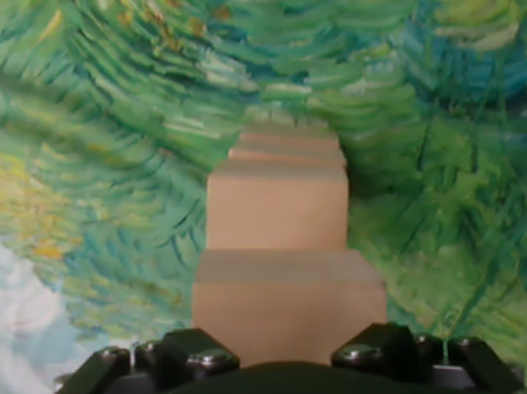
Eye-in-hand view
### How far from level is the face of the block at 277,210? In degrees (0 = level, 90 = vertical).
1 deg

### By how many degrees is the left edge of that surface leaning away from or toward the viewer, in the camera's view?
3 deg away

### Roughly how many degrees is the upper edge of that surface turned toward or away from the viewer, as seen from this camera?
9 deg toward

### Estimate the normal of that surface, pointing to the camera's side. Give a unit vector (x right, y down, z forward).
x=-0.07, y=0.14, z=-0.99

